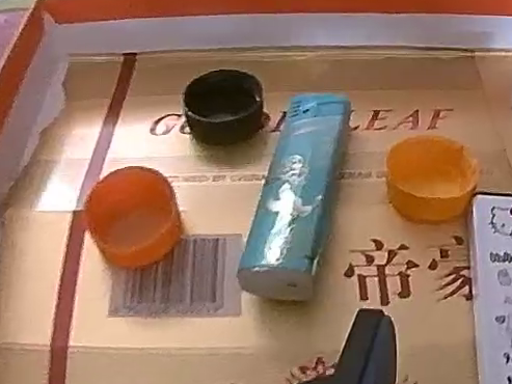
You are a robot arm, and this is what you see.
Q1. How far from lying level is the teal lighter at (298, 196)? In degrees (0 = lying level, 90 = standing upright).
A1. 3 degrees

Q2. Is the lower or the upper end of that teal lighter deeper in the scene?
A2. upper

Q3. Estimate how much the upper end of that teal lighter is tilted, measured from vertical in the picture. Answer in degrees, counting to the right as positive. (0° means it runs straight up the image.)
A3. 14

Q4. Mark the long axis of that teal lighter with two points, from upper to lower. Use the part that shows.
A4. (326, 90) and (273, 302)

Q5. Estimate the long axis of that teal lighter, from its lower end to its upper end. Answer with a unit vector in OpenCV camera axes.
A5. (0.23, -0.71, 0.67)

